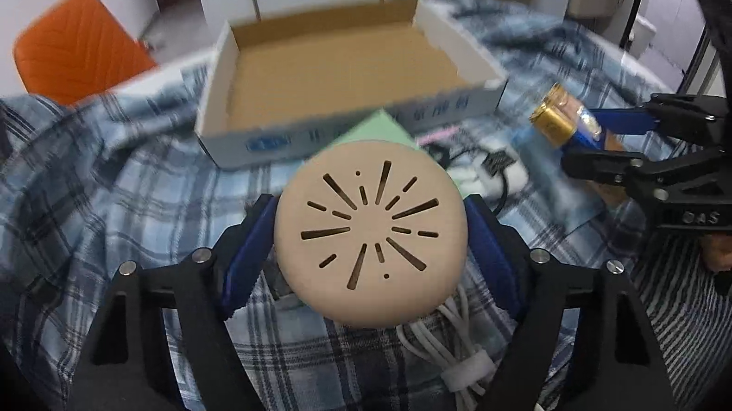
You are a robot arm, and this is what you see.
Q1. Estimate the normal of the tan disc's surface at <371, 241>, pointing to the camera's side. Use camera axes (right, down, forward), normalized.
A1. x=-0.02, y=-0.38, z=-0.92

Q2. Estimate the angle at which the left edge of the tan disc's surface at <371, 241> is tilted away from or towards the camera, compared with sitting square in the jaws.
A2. 1 deg away

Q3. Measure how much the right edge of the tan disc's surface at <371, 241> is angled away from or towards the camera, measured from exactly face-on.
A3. 0 deg

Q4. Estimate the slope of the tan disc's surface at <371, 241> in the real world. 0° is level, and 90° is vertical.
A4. 6 deg

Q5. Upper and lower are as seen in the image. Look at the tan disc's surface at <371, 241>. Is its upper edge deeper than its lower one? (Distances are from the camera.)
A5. Yes

